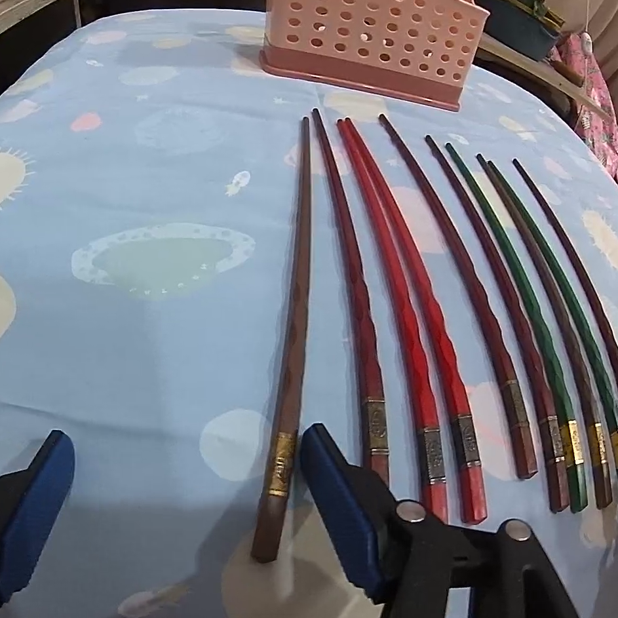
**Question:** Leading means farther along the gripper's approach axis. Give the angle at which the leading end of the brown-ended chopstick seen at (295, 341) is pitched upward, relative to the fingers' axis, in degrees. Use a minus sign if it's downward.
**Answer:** 43

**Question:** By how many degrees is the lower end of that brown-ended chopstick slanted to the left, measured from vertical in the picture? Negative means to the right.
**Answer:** 5

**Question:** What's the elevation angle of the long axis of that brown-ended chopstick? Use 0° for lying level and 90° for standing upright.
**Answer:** 0°

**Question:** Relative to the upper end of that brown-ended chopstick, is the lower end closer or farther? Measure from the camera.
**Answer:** Closer

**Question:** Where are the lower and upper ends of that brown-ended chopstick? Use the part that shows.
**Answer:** (262, 562) and (304, 117)

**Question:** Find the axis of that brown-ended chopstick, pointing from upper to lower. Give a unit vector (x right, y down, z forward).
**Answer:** x=-0.05, y=0.81, z=-0.59

